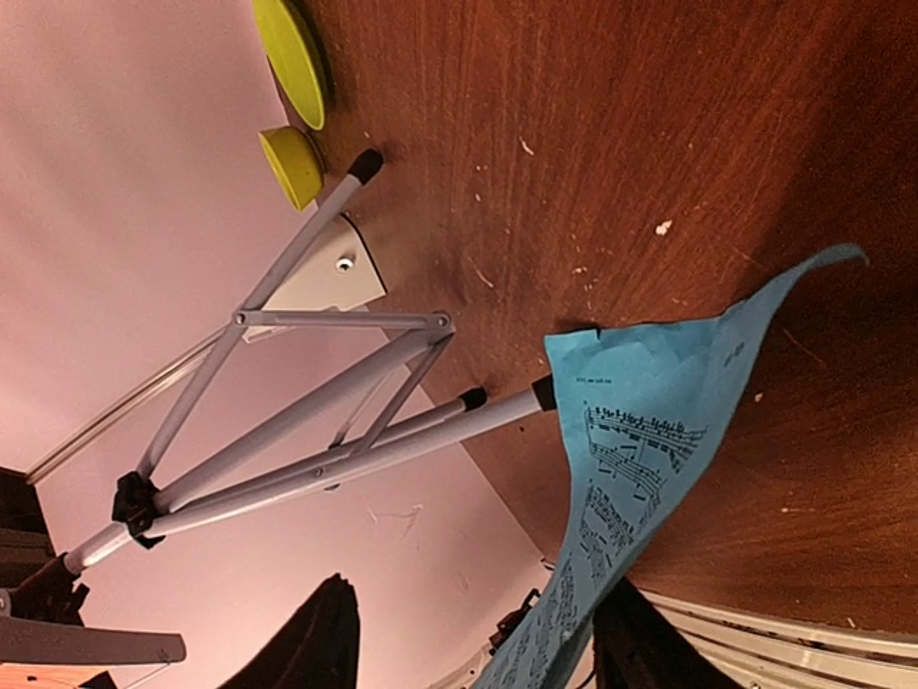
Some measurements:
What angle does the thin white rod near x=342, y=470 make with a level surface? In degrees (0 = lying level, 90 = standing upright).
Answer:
69°.
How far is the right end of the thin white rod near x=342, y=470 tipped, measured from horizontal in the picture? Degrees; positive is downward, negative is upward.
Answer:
-18
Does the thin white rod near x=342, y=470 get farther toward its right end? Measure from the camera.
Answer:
No.
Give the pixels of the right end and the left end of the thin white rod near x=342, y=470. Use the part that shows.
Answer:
x=538, y=400 and x=144, y=531
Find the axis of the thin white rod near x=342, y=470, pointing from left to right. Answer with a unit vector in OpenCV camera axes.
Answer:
x=0.93, y=-0.36, z=-0.09
